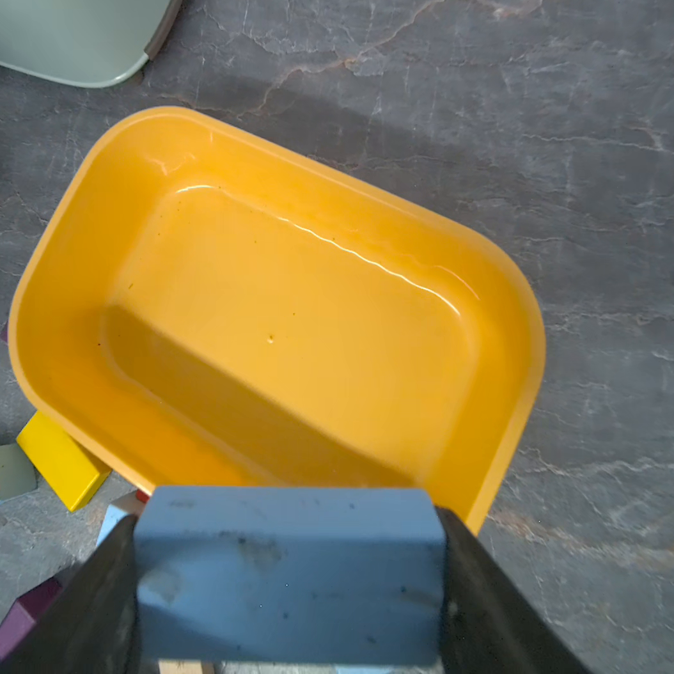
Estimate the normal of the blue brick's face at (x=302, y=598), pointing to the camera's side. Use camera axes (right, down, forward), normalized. [0.11, 0.10, -0.99]
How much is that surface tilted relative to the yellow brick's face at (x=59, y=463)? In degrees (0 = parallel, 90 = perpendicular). 15 degrees.
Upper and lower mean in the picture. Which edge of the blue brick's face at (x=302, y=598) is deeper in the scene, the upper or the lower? Lower.
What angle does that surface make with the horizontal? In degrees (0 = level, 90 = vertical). 15 degrees.
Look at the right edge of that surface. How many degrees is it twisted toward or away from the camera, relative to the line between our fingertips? 0 degrees.
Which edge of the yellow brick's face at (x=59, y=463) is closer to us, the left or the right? Right.
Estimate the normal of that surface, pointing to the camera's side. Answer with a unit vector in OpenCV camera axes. [-0.11, -0.06, -0.99]
